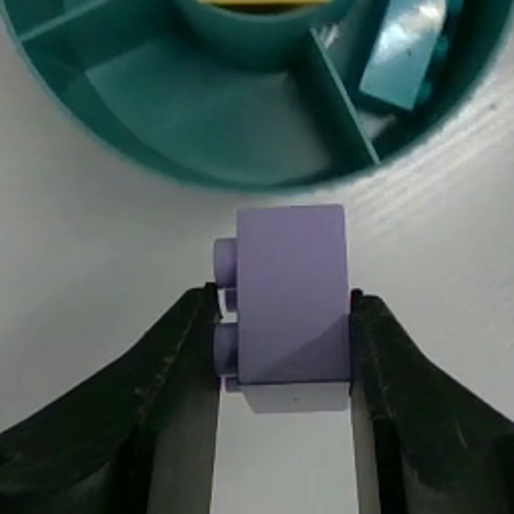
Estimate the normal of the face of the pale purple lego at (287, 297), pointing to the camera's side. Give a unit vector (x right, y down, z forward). [-0.07, -0.14, -0.99]
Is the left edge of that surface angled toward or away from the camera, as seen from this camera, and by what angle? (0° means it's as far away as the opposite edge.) 2 deg away
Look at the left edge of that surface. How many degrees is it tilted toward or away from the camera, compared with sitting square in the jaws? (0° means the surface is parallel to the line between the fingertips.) 1 deg toward
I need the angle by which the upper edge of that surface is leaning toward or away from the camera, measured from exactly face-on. 5 deg away
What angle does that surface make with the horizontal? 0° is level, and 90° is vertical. 13 deg
